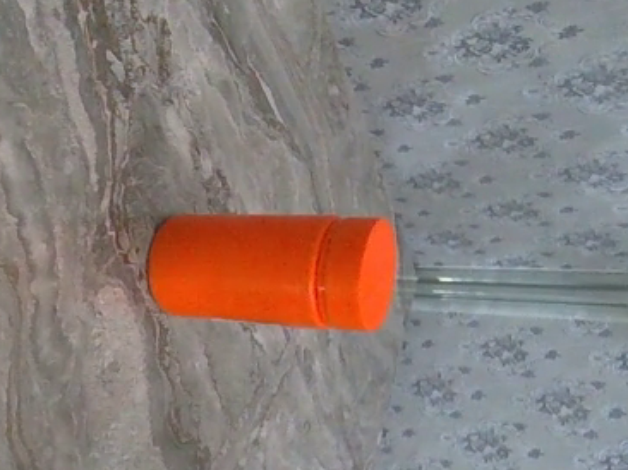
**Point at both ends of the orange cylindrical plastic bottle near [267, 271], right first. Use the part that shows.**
[395, 278] and [149, 265]

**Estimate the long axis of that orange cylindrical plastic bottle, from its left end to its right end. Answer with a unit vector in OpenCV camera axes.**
[0.93, 0.04, -0.38]

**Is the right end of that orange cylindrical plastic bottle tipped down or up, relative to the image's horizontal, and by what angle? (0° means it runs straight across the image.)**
3° down

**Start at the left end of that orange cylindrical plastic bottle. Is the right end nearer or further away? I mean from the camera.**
nearer

